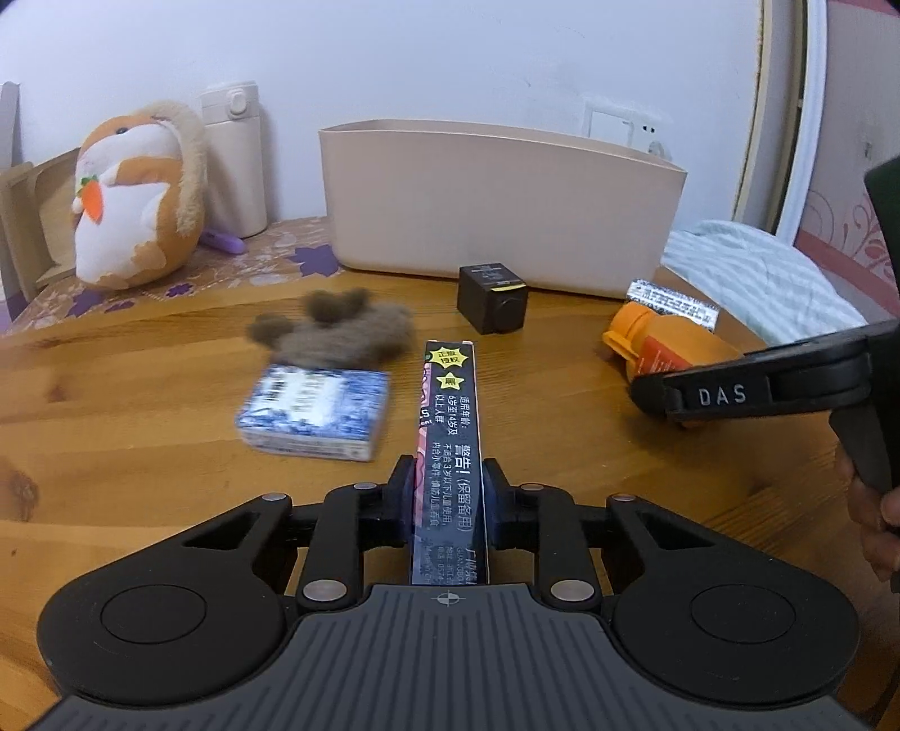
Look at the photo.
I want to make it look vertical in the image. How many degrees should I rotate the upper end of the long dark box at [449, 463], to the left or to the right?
turn it right by 1°
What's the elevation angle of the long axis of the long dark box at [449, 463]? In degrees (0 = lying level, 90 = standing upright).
1°
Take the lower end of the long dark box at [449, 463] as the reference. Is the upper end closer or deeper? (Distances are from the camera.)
deeper
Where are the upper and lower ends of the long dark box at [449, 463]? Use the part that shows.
[447, 340] and [451, 585]
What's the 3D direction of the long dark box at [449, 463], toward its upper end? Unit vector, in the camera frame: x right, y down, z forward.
[-0.02, -0.61, 0.79]
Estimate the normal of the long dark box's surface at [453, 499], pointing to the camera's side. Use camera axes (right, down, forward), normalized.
[0.01, -0.79, -0.62]
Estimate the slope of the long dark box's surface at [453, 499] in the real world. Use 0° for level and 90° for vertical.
4°
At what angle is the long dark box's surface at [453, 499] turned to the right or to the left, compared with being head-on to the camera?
right by 1°
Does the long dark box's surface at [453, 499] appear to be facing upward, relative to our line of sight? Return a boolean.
true
